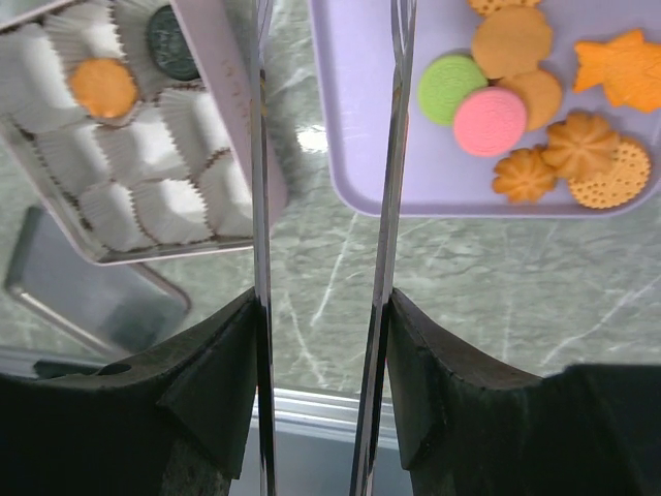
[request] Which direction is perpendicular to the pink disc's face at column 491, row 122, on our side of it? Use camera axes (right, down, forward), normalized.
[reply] x=-0.24, y=0.57, z=-0.79
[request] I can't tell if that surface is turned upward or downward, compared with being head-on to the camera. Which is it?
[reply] Down.
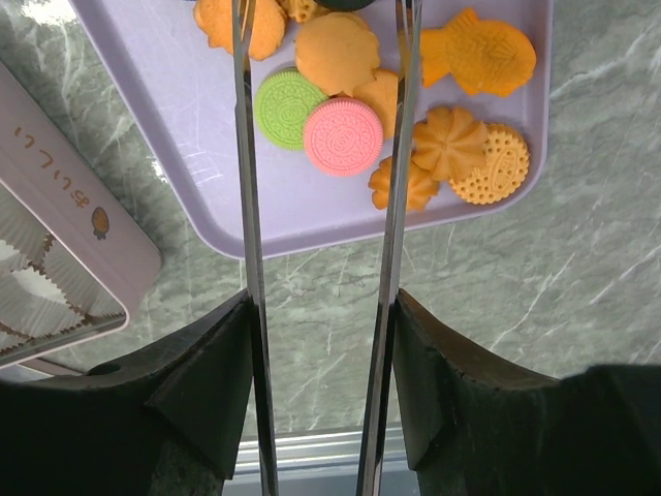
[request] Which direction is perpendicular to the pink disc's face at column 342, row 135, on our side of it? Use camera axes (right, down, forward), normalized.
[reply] x=-0.04, y=0.61, z=-0.79
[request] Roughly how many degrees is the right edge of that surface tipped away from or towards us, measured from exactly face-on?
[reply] 1° towards.
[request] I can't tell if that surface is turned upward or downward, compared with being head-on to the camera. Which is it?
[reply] Down.
